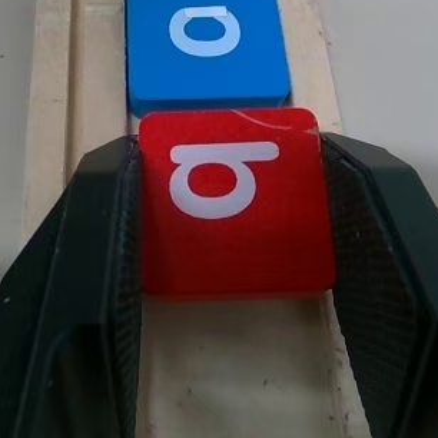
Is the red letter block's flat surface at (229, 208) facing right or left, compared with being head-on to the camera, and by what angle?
6° right

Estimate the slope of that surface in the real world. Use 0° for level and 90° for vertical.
3°

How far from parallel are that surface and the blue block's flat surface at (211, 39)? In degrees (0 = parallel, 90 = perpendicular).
5°

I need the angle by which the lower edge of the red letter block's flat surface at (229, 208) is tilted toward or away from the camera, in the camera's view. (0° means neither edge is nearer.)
17° toward

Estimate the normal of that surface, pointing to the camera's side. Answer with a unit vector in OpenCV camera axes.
x=0.08, y=-0.27, z=-0.96

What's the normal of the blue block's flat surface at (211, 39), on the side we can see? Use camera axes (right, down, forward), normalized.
x=0.15, y=-0.22, z=-0.97

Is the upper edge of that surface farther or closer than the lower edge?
Farther

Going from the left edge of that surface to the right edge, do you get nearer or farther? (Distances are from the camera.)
Farther

